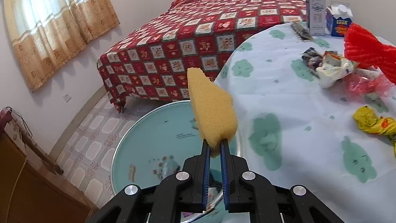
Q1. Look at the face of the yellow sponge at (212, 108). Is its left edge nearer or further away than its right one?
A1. Nearer

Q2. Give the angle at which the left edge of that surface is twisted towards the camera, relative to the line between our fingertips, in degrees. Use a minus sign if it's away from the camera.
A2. 9

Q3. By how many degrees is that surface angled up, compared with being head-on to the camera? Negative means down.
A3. 43

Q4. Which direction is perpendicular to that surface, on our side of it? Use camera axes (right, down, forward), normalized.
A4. (0.09, -0.66, -0.74)

